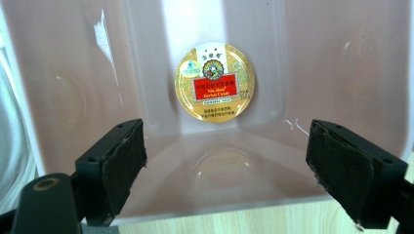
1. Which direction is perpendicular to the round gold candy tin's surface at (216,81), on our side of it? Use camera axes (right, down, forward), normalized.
[0.02, 0.16, -0.99]
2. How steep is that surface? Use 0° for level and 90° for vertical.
2 deg
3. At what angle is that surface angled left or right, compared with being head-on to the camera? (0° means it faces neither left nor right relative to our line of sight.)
4 deg right
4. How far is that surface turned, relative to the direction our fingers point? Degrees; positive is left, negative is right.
-1
